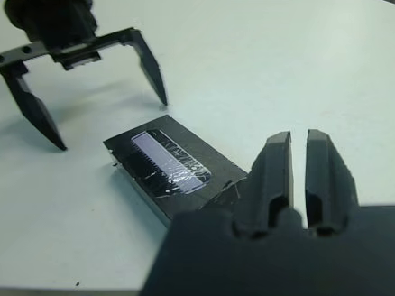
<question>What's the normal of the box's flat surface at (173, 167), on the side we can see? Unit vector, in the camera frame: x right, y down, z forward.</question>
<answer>[-0.19, -0.70, -0.69]</answer>
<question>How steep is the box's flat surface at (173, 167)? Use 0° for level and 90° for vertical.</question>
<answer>0°</answer>
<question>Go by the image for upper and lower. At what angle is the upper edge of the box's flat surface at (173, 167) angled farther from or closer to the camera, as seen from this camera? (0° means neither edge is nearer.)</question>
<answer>42° farther</answer>
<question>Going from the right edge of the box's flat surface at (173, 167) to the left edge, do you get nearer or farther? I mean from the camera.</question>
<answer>Farther</answer>
